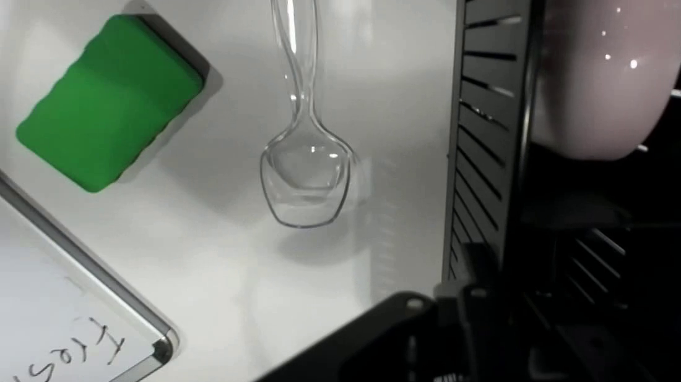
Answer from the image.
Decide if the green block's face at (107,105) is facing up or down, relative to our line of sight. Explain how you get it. Normal (right, down, forward): (-0.01, 0.34, -0.94)
Result: Down
